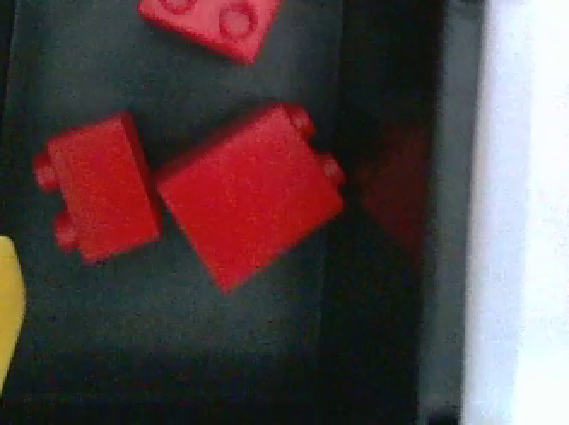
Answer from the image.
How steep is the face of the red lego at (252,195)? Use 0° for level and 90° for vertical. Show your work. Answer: Normal (right, down, forward): x=0.20, y=0.21, z=-0.96
Up: x=0.17, y=0.20, z=-0.97
Result: 2°.
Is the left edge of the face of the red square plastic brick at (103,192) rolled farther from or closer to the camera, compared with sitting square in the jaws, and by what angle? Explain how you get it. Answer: Normal (right, down, forward): x=0.18, y=0.26, z=-0.95
Line between the fingertips: x=1.00, y=-0.01, z=-0.01
Result: 11° closer.
